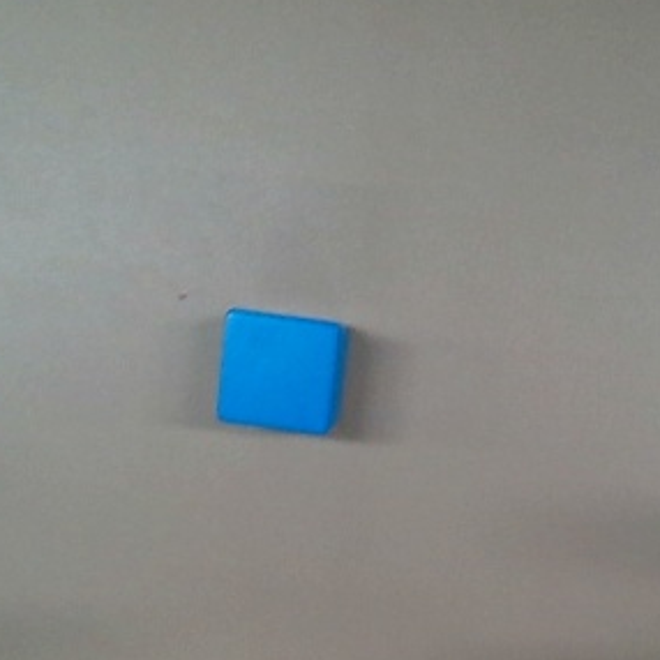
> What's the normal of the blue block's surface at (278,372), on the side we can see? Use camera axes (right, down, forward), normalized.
(-0.07, -0.02, -1.00)
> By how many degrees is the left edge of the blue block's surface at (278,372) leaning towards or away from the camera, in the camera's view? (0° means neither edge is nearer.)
7 degrees away from the camera
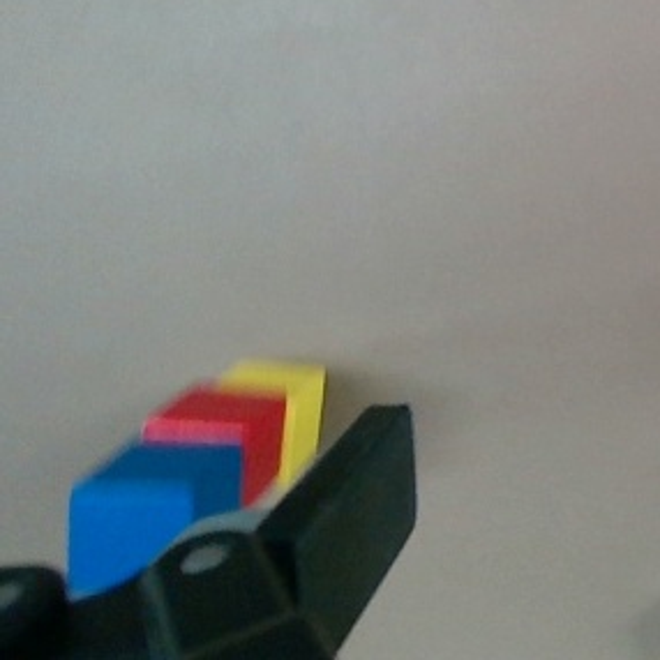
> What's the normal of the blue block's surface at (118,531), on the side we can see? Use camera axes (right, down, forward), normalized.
(-0.31, 0.29, -0.90)
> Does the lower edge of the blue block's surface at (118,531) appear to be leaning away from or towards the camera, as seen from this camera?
Away from the camera
